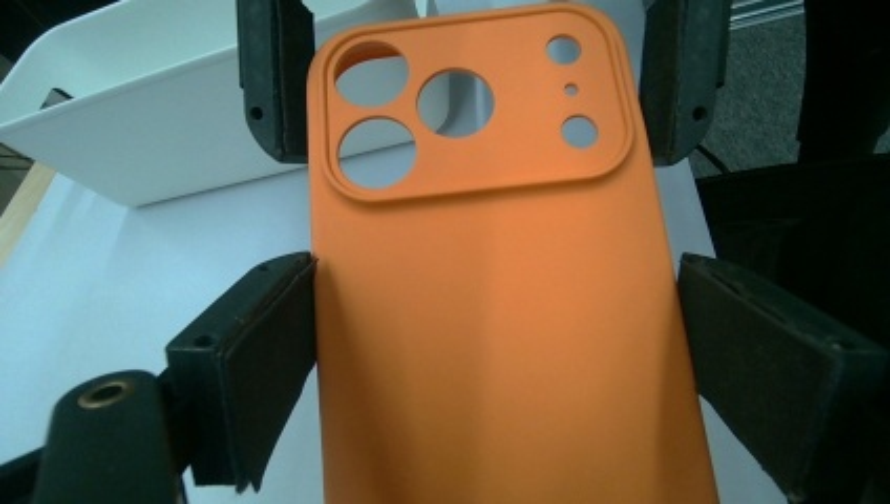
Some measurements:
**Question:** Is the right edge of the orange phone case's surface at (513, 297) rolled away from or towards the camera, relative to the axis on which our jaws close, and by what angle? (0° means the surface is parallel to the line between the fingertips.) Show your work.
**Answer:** Normal (right, down, forward): (-0.04, -0.20, -0.98)
Line between the fingertips: (1.00, 0.00, 0.00)
Result: 2° towards the camera

